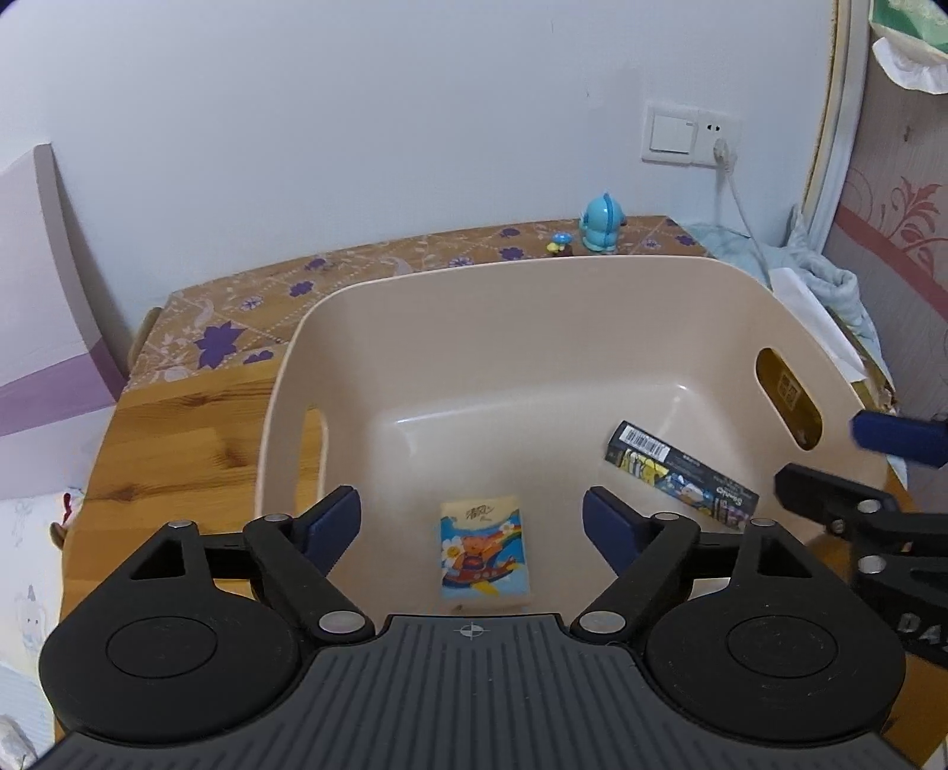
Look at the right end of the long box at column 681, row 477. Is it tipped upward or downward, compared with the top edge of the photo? Downward.
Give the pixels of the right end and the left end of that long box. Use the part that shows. column 751, row 517 and column 611, row 437
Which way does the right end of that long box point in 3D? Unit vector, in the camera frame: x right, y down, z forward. [0.77, 0.44, -0.46]
